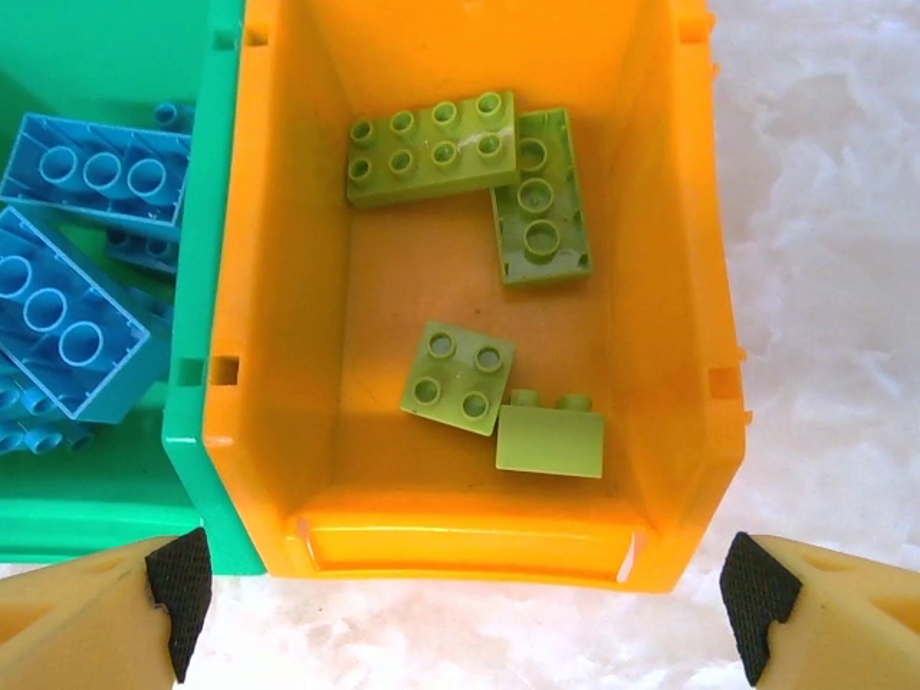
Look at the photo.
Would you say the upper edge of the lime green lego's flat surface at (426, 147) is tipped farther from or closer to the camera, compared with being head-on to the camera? farther
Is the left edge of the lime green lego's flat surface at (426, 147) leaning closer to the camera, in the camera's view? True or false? false
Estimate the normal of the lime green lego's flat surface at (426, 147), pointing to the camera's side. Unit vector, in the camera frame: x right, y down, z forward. (-0.24, -0.14, -0.96)
